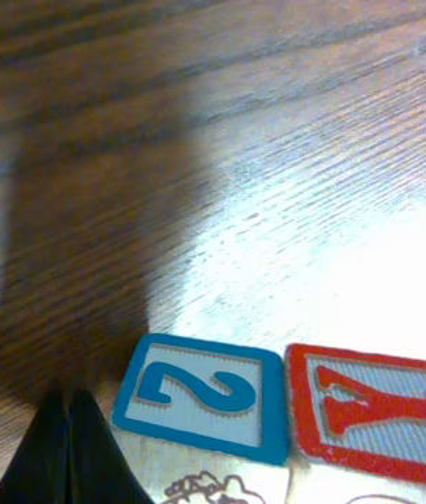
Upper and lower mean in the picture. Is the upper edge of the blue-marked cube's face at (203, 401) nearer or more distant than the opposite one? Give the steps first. Normal (right, down, forward): x=0.04, y=-0.87, z=-0.49
Result: More distant
